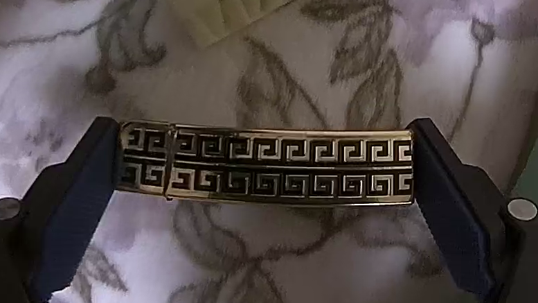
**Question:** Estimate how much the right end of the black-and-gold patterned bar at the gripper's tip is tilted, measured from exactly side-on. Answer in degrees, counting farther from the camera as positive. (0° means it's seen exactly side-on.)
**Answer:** -4

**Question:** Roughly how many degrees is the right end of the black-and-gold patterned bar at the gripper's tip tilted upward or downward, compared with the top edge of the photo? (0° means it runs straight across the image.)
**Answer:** down by 3°

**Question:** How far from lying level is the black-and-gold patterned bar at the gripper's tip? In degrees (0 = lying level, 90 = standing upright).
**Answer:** 3°

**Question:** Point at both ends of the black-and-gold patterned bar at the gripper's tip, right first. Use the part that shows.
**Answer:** (415, 168) and (114, 154)

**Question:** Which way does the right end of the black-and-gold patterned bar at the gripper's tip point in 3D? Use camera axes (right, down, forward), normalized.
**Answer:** x=1.00, y=0.05, z=-0.05

